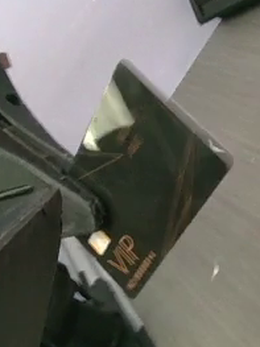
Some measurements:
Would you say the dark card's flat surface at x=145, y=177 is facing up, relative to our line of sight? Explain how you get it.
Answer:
Normal (right, down, forward): (-0.60, 0.31, -0.74)
Result: no
